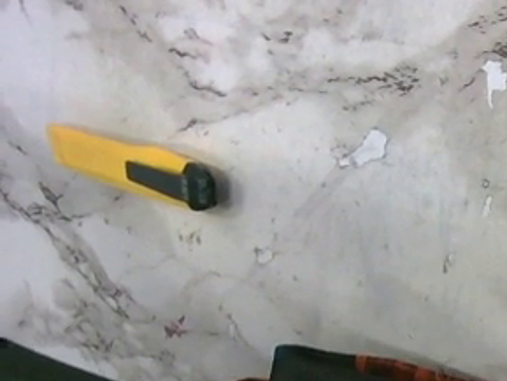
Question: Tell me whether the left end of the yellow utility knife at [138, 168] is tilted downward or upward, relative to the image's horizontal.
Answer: up

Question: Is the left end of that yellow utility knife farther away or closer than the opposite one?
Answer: farther away

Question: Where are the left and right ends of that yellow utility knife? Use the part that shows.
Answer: [46, 139] and [219, 192]

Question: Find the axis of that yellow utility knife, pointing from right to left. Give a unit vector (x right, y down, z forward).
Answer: x=-0.53, y=-0.13, z=0.84

